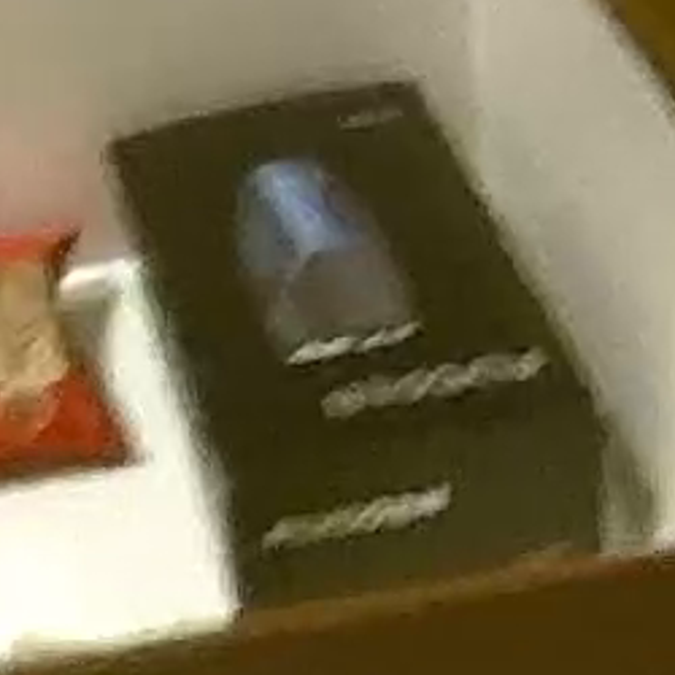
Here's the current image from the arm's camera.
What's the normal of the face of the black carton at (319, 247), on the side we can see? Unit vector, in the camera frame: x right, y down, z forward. (-0.09, -0.76, -0.64)
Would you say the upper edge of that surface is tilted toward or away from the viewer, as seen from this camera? Away.
